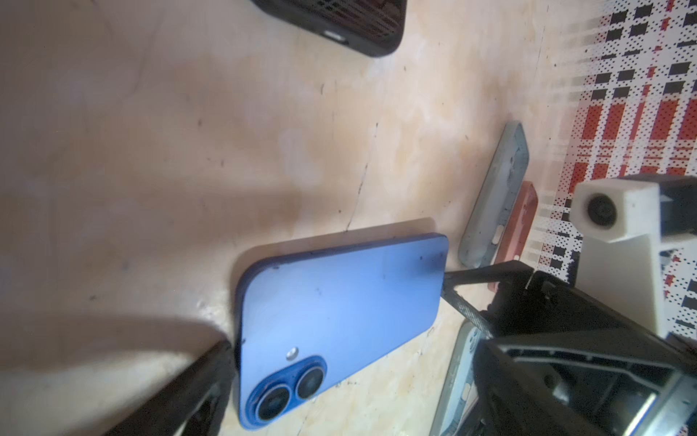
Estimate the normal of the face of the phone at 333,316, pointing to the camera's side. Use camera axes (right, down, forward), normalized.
x=0.63, y=0.23, z=-0.74
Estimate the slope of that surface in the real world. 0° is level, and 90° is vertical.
2 deg
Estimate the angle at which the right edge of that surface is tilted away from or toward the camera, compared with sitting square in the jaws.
away from the camera by 40 deg
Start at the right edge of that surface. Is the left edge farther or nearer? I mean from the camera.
nearer
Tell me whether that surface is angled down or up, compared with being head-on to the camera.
down
